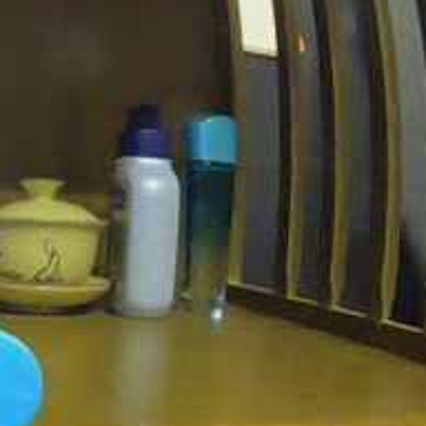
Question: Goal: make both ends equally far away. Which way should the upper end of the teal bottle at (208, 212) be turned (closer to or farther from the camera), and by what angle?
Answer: turn it farther from the camera by 2 degrees

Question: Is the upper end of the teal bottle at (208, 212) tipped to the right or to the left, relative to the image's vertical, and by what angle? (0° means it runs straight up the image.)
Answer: right by 2 degrees

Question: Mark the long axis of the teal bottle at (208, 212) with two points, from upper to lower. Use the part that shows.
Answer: (208, 113) and (202, 310)

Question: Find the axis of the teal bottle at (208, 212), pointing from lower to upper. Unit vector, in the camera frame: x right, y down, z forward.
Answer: [0.05, -1.00, -0.03]

